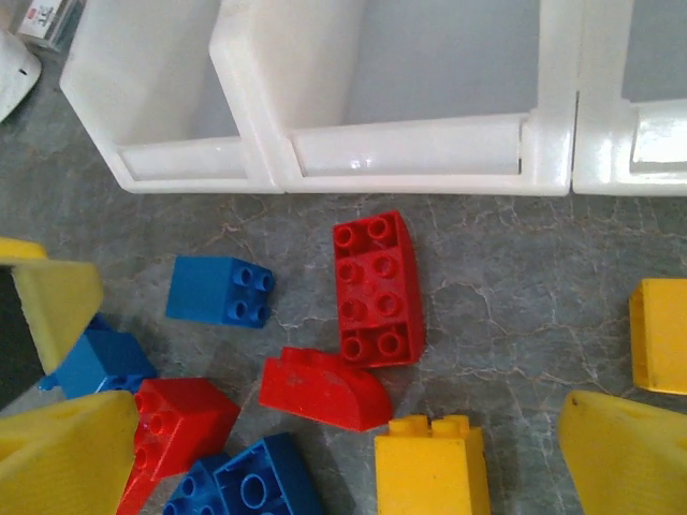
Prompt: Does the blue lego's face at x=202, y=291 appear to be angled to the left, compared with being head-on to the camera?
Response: yes

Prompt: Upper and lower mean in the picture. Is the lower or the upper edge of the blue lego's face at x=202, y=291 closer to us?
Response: lower

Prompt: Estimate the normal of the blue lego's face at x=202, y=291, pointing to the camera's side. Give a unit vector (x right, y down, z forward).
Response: (-0.46, -0.24, -0.86)

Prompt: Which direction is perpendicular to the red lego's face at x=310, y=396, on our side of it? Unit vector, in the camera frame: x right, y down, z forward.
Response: (-0.46, -0.22, -0.86)

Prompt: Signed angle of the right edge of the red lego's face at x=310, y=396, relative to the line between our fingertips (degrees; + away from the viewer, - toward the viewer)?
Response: -27

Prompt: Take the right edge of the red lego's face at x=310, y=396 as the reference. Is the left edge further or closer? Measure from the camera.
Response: further

